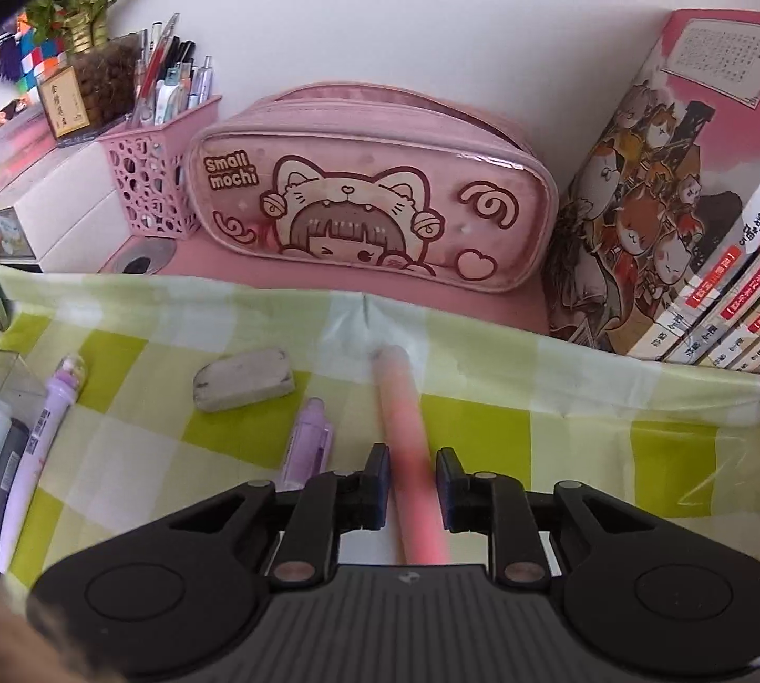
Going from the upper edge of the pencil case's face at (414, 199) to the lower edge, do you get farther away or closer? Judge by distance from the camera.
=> Farther away
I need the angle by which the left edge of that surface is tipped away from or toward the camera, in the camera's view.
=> Away by 3°
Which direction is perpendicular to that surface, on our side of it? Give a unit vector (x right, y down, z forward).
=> [-0.11, 0.71, -0.70]
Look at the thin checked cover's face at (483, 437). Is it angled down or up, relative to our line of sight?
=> Up
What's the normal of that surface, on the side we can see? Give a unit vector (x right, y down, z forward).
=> [0.03, -0.66, -0.75]
